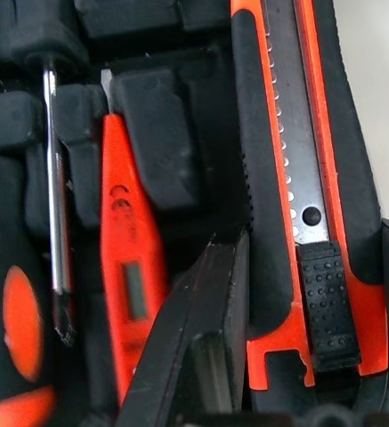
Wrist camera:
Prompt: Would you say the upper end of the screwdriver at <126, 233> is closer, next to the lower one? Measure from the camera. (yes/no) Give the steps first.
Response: Ends: upper <113, 70>; lower <141, 398>
Axis, lower to upper (right, down, forward): x=-0.13, y=-0.94, z=0.31
Result: No.

